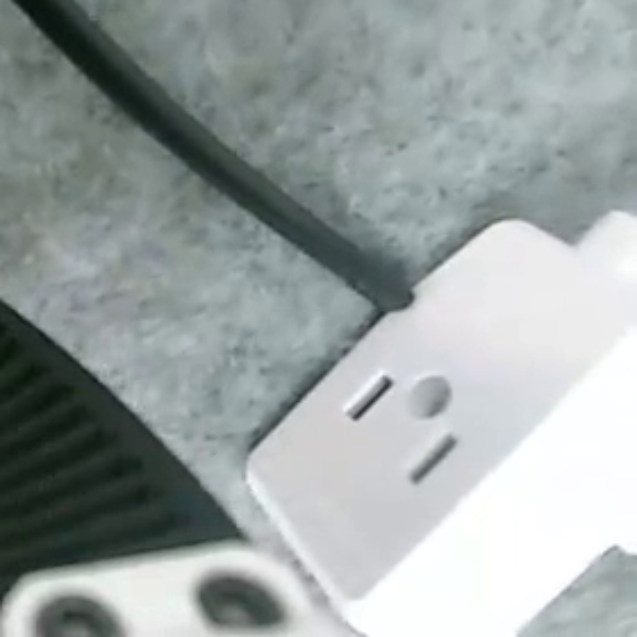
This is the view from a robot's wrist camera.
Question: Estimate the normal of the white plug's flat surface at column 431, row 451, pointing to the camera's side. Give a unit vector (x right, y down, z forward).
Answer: [-0.54, -0.48, -0.69]

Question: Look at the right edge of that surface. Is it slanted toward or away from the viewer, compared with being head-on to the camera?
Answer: Toward.

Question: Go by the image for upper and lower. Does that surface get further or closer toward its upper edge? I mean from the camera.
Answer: Further.

